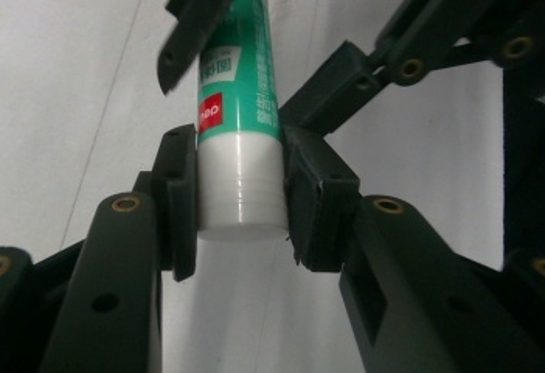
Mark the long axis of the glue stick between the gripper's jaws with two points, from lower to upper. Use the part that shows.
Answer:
(238,241) and (240,0)
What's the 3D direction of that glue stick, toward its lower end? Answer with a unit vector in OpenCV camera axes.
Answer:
[0.02, 0.96, -0.28]
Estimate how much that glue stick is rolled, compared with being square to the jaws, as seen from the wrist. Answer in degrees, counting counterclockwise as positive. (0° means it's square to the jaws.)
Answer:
-2
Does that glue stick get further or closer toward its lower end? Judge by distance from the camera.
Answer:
closer
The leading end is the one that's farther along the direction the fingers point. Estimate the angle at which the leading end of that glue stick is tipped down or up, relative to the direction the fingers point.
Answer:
56° up
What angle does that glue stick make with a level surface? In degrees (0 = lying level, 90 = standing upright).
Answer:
3°
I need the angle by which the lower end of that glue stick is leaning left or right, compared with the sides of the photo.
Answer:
0°
